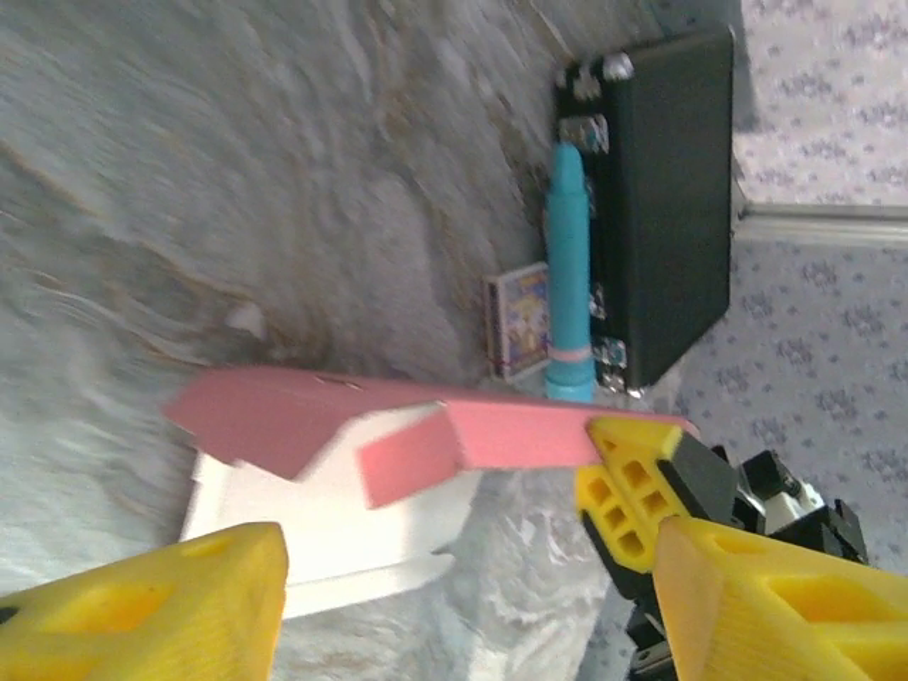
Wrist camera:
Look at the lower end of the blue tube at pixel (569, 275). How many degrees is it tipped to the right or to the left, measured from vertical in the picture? To the right by 2 degrees
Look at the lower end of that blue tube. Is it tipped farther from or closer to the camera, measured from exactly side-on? Farther from the camera
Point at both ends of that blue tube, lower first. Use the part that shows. (572, 402) and (565, 143)
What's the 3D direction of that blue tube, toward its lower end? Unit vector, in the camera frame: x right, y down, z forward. (0.11, 0.91, 0.40)
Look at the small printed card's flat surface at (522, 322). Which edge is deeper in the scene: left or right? The right edge
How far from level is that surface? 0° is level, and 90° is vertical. 0 degrees
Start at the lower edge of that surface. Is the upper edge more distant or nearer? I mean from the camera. Nearer
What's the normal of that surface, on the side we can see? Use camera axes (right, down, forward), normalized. (0.68, 0.19, -0.71)
